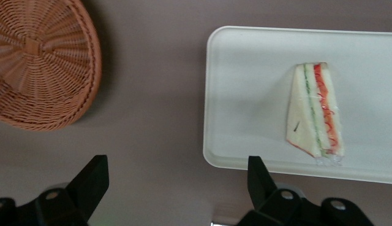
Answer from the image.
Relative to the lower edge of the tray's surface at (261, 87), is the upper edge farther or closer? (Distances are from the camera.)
closer

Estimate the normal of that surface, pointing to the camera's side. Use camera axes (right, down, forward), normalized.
(-0.13, 0.42, -0.90)

